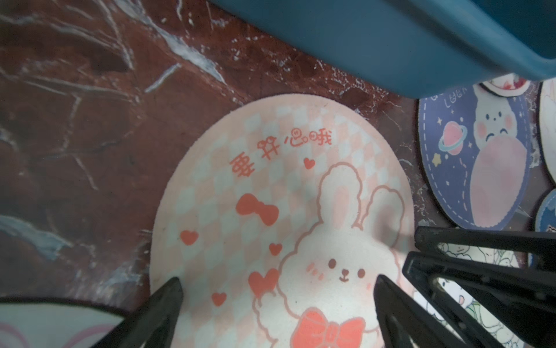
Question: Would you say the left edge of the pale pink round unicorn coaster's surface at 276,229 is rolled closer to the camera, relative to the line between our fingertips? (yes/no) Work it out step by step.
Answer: Normal (right, down, forward): [0.33, -0.02, -0.94]
Line between the fingertips: [1.00, 0.00, 0.00]
Result: yes

